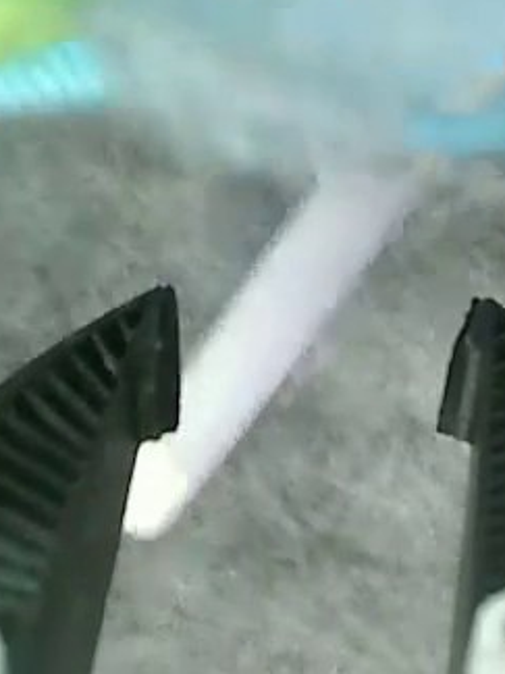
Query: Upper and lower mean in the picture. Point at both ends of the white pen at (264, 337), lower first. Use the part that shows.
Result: (131, 537) and (388, 151)
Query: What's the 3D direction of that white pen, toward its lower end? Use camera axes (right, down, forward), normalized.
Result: (-0.53, 0.79, 0.32)
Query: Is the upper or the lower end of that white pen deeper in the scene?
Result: Lower
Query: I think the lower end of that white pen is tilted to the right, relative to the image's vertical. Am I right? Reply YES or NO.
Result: NO
